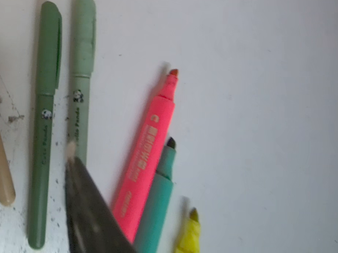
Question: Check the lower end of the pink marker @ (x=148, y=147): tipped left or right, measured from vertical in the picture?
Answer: left

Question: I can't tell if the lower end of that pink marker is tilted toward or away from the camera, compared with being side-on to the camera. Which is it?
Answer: toward the camera

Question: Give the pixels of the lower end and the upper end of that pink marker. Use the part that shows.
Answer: (x=120, y=234) and (x=174, y=69)

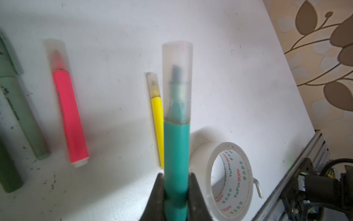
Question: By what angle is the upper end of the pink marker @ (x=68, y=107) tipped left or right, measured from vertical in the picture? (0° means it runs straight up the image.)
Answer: 13 degrees left

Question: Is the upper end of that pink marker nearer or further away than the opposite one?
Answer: further away

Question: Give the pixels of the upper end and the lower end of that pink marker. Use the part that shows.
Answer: (x=52, y=41) and (x=81, y=165)

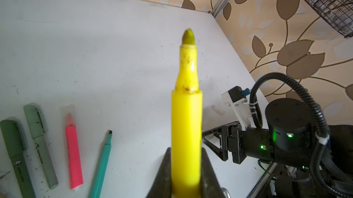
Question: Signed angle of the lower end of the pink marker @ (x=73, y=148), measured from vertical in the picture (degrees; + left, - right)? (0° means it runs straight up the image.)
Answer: -6

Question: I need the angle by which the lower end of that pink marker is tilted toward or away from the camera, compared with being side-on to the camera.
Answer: 12 degrees toward the camera

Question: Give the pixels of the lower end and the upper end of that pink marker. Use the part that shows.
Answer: (x=77, y=187) and (x=69, y=112)

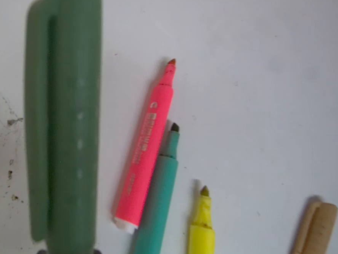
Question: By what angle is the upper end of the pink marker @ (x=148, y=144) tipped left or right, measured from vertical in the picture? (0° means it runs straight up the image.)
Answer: 15 degrees right

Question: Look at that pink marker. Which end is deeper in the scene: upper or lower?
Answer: the upper end

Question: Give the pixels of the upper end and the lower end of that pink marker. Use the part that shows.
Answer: (x=171, y=58) and (x=124, y=230)

